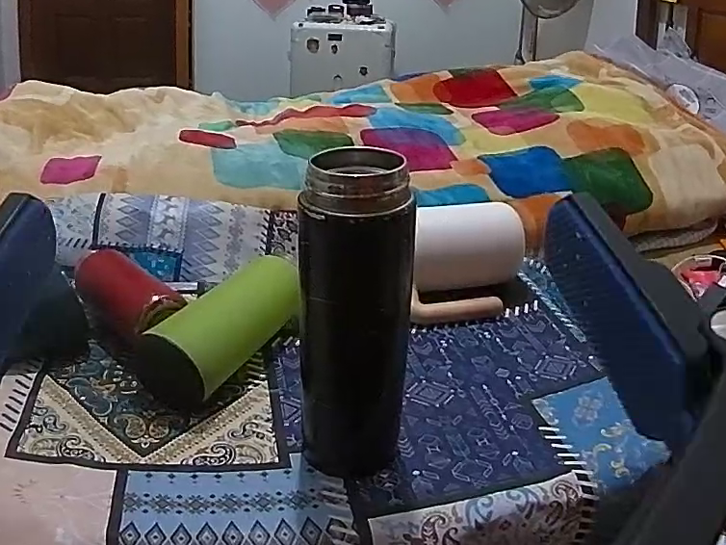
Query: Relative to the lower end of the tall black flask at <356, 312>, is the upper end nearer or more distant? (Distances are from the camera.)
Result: nearer
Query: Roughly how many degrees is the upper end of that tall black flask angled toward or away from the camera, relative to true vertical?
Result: away by 1 deg
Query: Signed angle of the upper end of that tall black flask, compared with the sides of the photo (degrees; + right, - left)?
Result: 0
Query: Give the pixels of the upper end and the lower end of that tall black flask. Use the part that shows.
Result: <354, 146> and <355, 476>
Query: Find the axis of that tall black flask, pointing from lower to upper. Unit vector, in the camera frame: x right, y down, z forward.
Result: x=-0.01, y=-0.89, z=-0.45
